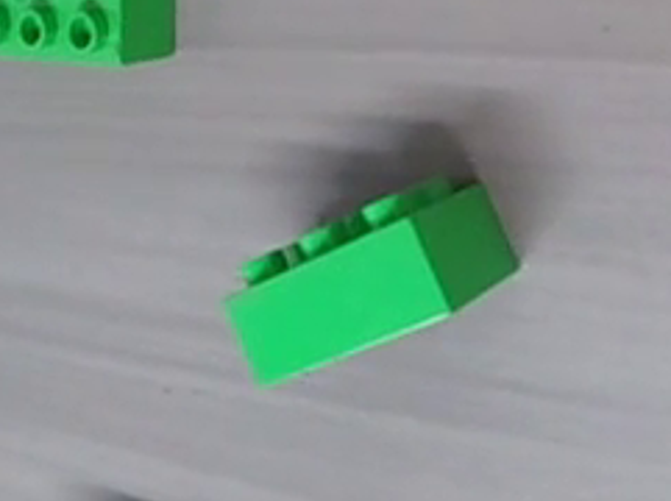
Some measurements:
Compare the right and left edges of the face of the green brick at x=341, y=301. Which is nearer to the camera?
right
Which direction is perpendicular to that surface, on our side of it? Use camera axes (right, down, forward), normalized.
[-0.52, 0.24, -0.82]
